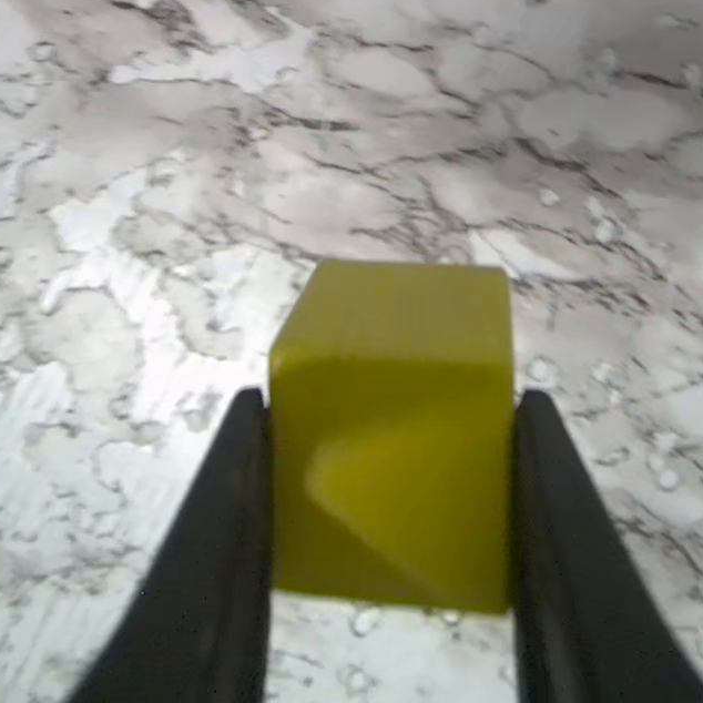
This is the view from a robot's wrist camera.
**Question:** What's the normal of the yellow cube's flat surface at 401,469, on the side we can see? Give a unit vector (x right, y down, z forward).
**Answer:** (-0.09, 0.37, -0.93)

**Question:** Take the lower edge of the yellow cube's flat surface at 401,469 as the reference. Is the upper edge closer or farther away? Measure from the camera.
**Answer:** closer

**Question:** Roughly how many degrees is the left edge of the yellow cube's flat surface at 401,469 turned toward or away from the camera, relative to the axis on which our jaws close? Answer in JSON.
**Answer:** {"direction": "away", "degrees": 3}

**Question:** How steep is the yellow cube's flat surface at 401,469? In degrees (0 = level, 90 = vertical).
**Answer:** 4 degrees

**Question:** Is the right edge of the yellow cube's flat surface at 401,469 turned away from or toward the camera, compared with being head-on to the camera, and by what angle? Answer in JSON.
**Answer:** {"direction": "toward", "degrees": 2}

